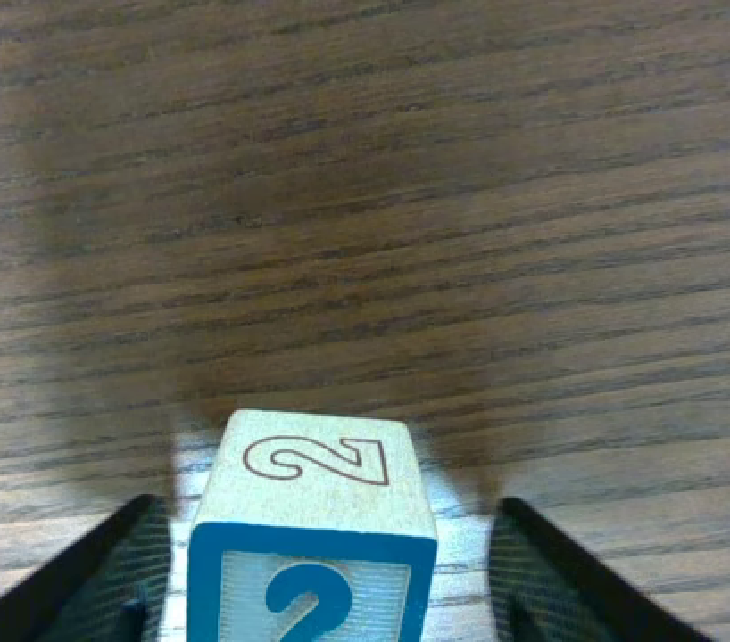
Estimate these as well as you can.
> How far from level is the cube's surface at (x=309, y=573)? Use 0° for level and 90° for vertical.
2 degrees
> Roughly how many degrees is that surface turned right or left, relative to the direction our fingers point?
1 degree right
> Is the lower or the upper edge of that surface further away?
the lower edge
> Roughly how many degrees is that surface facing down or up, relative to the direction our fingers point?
11 degrees up
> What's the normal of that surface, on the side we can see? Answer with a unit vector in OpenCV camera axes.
x=0.08, y=0.26, z=-0.96
